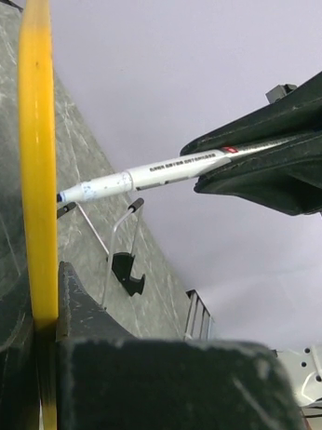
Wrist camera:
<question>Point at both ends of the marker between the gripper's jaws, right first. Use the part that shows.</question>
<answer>(x=308, y=134) and (x=57, y=200)</answer>
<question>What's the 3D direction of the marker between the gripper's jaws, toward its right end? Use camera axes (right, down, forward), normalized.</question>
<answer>x=0.87, y=-0.26, z=0.41</answer>
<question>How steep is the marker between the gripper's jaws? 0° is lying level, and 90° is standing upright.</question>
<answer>48°</answer>
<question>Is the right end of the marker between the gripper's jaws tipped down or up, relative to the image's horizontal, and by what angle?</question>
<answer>15° up</answer>
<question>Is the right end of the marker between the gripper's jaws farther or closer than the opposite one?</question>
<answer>farther</answer>
